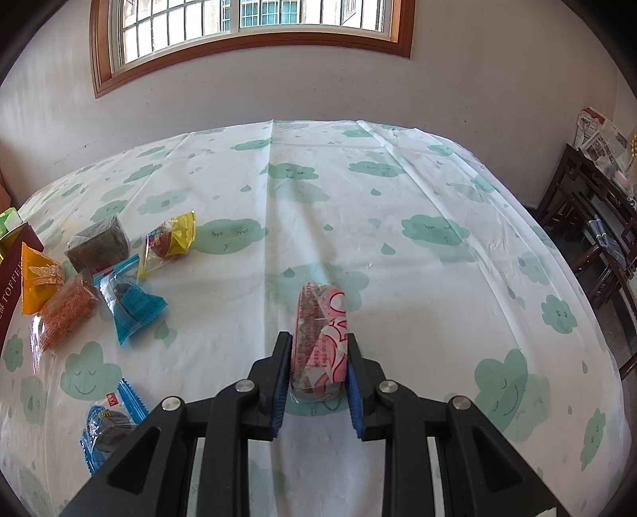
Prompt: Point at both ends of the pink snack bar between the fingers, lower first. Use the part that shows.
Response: (314, 402) and (325, 283)

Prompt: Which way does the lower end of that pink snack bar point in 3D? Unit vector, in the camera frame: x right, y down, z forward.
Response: [-0.08, 0.79, -0.61]

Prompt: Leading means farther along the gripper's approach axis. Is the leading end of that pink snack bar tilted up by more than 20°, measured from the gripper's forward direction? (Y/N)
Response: Y

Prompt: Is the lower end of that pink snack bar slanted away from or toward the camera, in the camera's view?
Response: toward

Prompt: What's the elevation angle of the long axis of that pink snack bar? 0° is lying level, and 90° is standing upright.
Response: 6°

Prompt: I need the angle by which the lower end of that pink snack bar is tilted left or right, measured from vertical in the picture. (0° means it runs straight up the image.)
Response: 5° left

